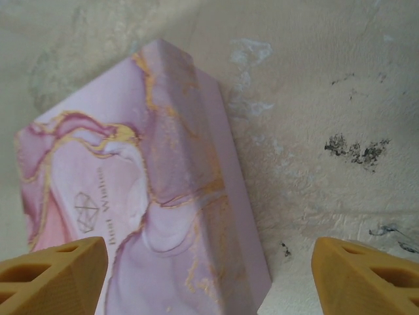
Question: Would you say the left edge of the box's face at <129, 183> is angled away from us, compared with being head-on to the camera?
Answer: yes

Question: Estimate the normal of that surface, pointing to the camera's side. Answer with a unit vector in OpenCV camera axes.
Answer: [-0.48, 0.00, -0.88]

